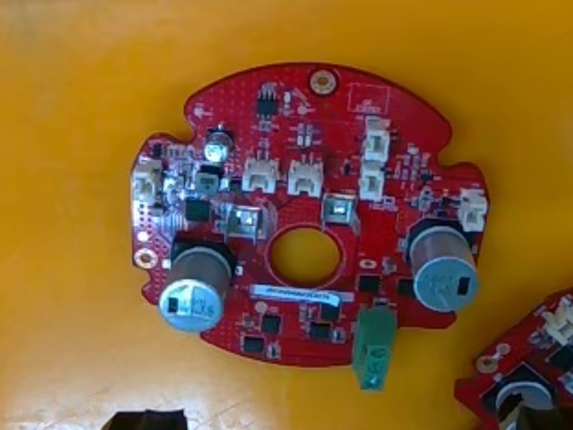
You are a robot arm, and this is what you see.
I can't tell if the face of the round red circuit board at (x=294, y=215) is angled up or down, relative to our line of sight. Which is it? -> down
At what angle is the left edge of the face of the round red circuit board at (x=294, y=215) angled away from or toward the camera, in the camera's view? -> 4 deg away
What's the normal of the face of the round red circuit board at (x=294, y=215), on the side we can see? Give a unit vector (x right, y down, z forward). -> [-0.06, 0.49, -0.87]
